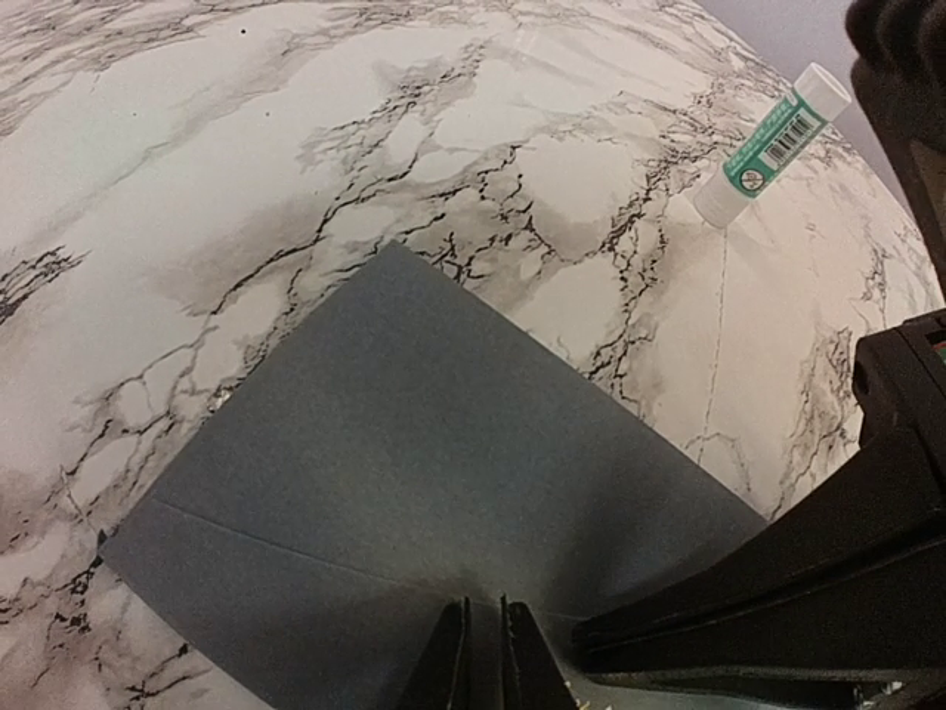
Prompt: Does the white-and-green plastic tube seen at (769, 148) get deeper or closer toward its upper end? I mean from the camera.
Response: closer

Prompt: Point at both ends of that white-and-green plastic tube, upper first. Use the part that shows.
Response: (835, 78) and (703, 217)

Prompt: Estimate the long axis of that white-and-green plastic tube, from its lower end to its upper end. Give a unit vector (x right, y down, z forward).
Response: x=0.28, y=-0.42, z=-0.86

